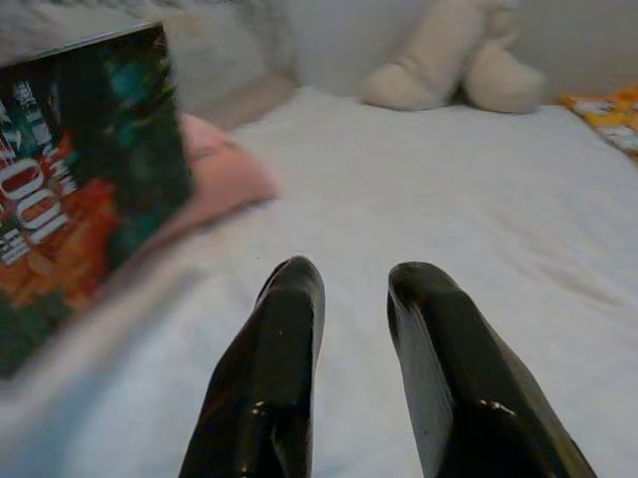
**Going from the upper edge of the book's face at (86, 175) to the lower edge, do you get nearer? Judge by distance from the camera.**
No.

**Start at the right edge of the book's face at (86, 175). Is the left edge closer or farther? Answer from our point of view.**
Closer.

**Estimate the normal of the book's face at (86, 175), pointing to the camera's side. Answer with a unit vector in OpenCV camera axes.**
x=0.93, y=0.29, z=-0.22

